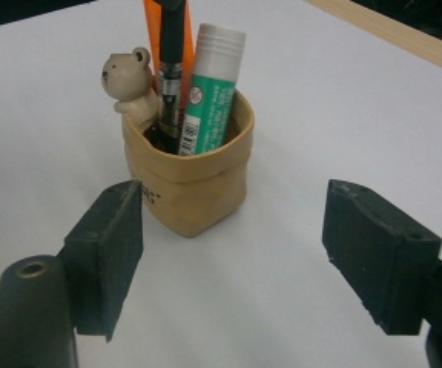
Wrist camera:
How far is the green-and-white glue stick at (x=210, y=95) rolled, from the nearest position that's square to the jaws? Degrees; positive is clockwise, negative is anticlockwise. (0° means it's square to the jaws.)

10

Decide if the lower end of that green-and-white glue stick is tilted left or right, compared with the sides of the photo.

Left.

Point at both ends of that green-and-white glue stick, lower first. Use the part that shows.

(x=199, y=157) and (x=223, y=26)

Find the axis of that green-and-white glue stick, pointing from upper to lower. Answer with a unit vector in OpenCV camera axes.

x=-0.19, y=0.93, z=0.32

